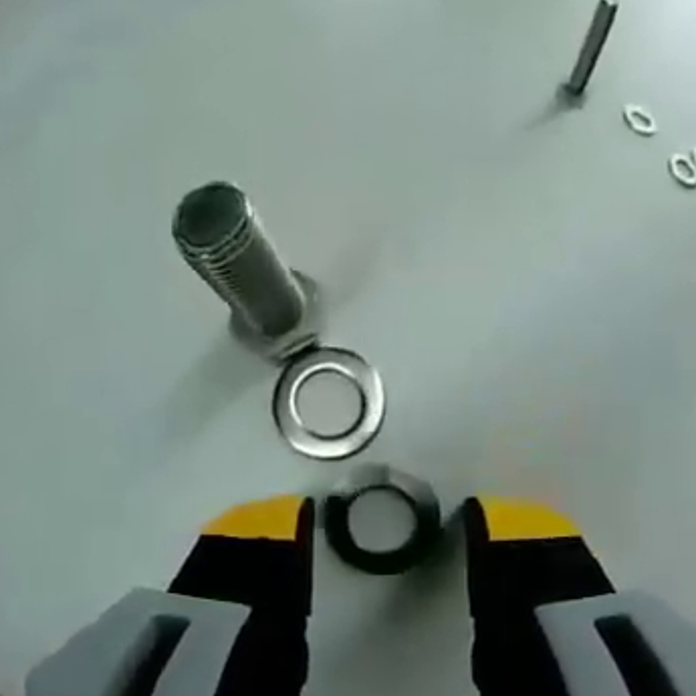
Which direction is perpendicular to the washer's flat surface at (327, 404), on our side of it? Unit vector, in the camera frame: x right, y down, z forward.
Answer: x=-0.09, y=-0.27, z=-0.96
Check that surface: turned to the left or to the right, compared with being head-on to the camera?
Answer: left
